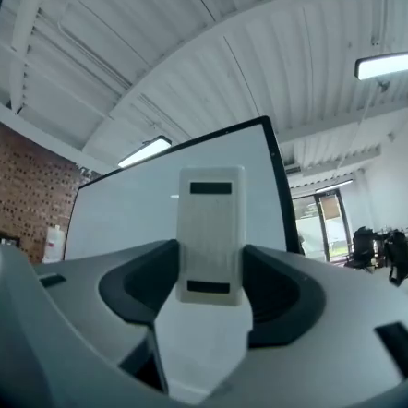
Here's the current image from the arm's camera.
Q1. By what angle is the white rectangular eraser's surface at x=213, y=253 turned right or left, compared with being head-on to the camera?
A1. left by 7 deg

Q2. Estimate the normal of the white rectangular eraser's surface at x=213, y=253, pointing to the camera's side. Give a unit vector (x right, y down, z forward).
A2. [-0.18, 0.05, -0.98]

